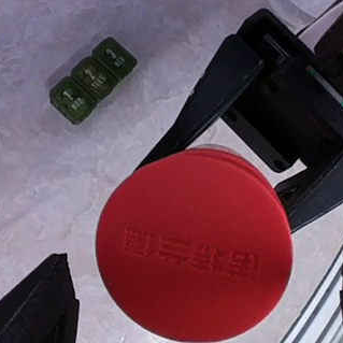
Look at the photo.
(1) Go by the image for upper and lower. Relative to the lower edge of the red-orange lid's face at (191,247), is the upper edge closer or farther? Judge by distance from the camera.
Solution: Closer
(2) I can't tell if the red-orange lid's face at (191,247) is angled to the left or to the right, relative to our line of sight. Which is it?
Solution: Left
